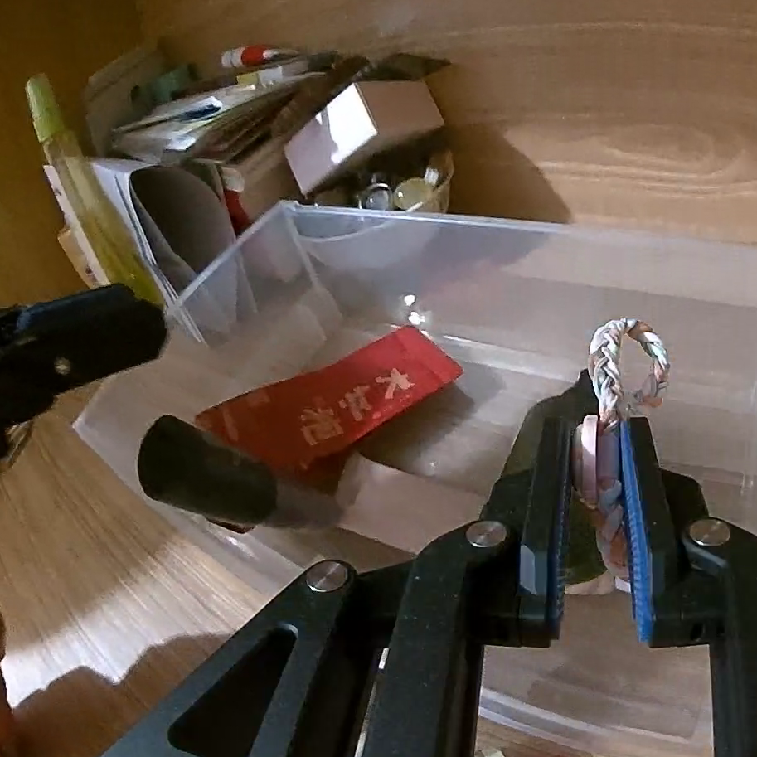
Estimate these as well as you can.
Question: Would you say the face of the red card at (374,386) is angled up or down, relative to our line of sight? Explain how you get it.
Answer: Normal (right, down, forward): x=-0.25, y=-0.67, z=-0.70
Result: up

